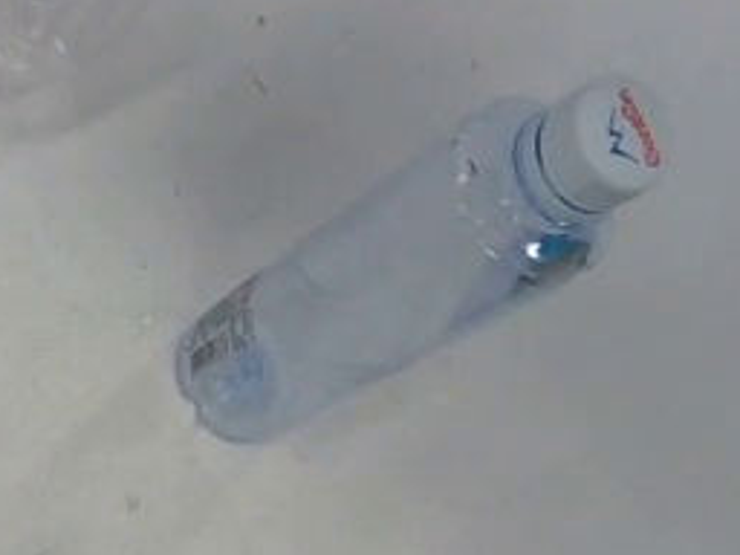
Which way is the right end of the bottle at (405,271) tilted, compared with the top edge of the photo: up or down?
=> up
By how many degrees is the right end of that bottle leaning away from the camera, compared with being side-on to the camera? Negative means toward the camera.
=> -42
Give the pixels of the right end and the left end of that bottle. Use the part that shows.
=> (660,108) and (192,408)
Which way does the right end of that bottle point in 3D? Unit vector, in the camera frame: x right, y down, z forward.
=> [0.62, -0.40, -0.67]
